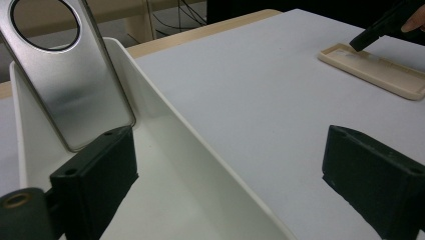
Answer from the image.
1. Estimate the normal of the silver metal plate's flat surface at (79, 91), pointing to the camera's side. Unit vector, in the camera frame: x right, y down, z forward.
(0.57, 0.20, -0.80)
